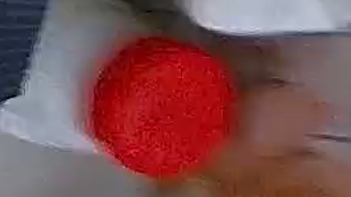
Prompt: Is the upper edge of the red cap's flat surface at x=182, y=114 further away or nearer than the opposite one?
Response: nearer

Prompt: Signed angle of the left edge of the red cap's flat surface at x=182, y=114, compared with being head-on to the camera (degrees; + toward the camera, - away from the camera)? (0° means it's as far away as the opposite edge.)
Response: 36

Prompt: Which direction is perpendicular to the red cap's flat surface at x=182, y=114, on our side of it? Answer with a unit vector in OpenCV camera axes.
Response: [0.56, 0.28, -0.78]

